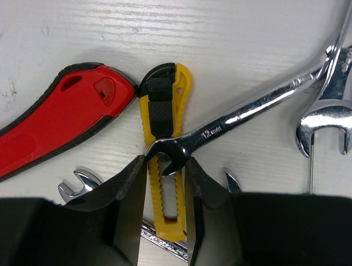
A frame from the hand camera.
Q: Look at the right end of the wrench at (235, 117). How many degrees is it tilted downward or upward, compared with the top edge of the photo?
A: Upward by 30°.
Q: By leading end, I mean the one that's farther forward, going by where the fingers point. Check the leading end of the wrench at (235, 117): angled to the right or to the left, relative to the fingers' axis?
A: To the right.
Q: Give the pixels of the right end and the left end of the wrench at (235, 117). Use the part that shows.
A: (347, 53) and (150, 166)
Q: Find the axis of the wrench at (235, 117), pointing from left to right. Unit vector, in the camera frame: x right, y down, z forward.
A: [0.86, -0.50, -0.10]
